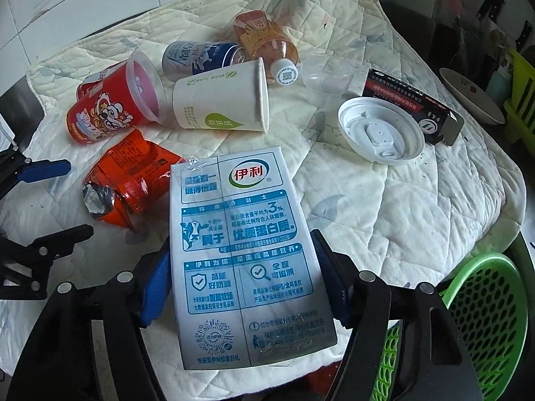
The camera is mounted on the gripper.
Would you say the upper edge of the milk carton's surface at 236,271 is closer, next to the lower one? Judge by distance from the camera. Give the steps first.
Normal (right, down, forward): x=0.00, y=-0.48, z=-0.88
Result: no

